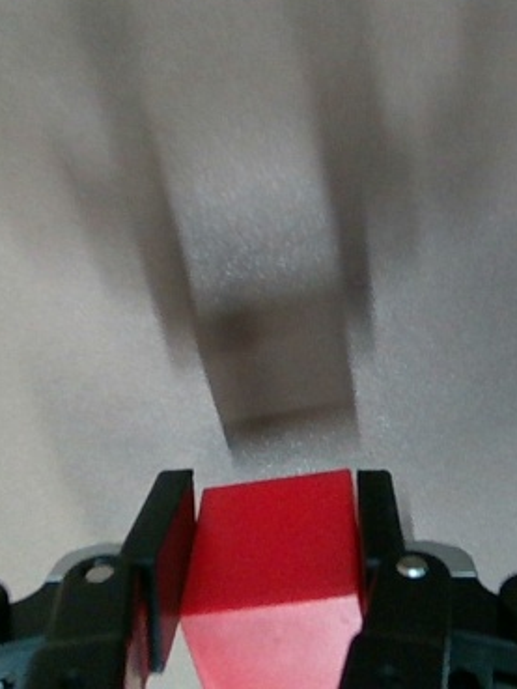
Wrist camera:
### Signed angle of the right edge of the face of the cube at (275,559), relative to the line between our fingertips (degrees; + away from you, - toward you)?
-7

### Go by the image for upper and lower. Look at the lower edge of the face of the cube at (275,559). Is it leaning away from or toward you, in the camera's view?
toward

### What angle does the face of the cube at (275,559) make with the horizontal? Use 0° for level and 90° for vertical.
87 degrees

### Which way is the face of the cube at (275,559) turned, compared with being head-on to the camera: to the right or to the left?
left

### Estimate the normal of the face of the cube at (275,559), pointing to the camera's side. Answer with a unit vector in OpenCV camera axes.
x=-0.18, y=-0.84, z=-0.51

